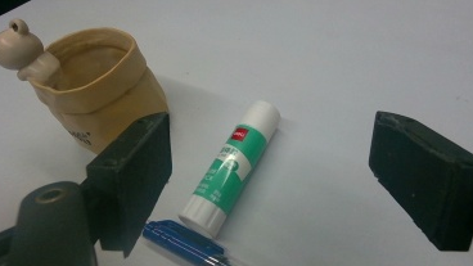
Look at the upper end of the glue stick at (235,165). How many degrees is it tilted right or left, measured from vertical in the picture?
31 degrees right
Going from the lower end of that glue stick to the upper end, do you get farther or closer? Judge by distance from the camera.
farther
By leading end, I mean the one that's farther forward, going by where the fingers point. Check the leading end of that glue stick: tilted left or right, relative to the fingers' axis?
right
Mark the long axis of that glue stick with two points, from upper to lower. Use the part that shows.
(271,104) and (195,231)
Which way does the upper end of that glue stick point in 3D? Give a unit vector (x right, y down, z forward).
[0.48, -0.74, 0.48]
